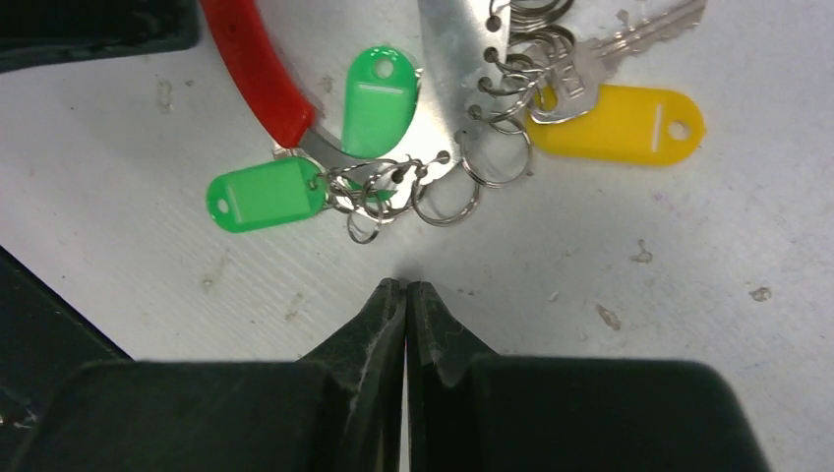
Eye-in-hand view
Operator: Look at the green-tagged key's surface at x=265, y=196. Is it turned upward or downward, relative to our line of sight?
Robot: down
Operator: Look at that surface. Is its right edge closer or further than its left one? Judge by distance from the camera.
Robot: closer
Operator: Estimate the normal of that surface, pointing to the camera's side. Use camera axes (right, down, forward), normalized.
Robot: (-0.25, 0.24, -0.94)
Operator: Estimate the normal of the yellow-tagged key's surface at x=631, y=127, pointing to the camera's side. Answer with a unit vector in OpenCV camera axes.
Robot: (-0.18, 0.06, -0.98)
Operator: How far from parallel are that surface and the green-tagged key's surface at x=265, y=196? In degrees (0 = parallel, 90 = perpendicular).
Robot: 12°
